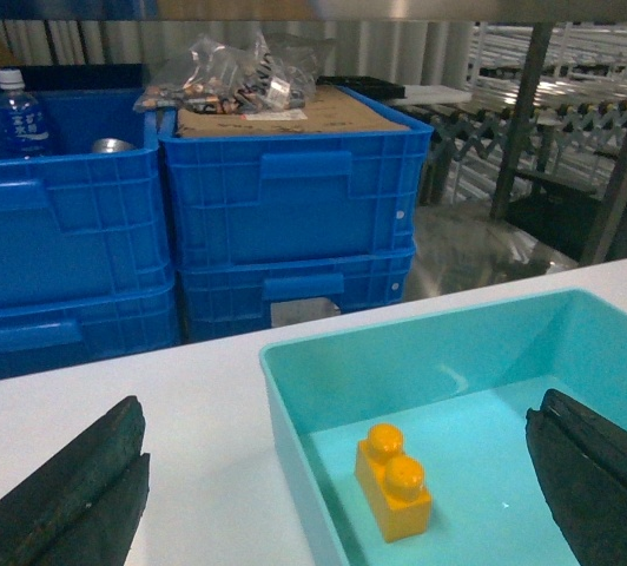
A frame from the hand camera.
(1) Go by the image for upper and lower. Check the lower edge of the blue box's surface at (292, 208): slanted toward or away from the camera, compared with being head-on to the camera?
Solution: Away
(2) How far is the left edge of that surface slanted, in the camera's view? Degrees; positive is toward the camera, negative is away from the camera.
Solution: 13
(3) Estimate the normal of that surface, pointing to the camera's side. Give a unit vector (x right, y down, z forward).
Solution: x=0.24, y=0.50, z=-0.83
